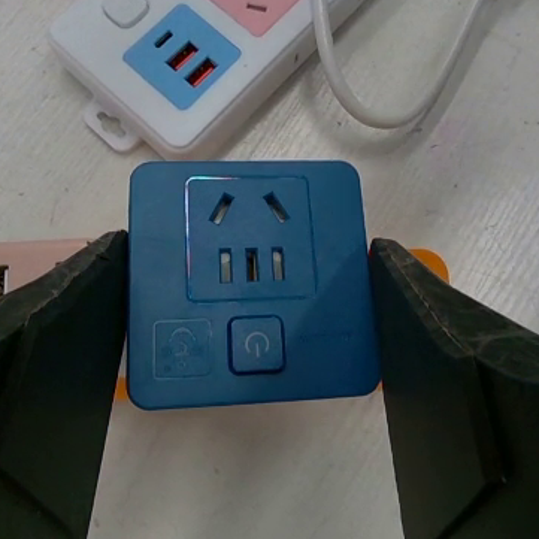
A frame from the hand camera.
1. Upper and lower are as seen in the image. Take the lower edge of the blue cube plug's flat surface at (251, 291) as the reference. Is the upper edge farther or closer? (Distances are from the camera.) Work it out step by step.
Normal (right, down, forward): x=0.11, y=-0.21, z=-0.97
Result: Farther.
